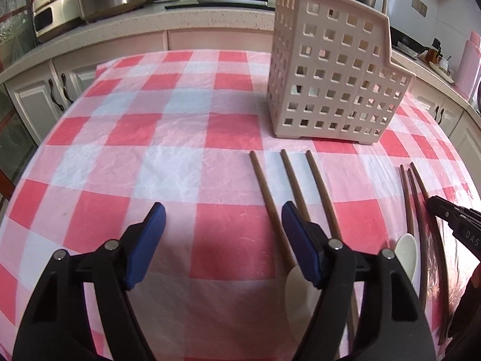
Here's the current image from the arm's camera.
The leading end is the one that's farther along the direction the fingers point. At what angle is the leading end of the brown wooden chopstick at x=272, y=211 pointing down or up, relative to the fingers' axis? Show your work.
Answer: Ends: upper x=251, y=151; lower x=291, y=272
Axis, lower to upper (right, down, forward): (-0.22, -0.82, 0.53)
Fingers: (-0.09, -0.38, 0.92)
Result: 34 degrees up
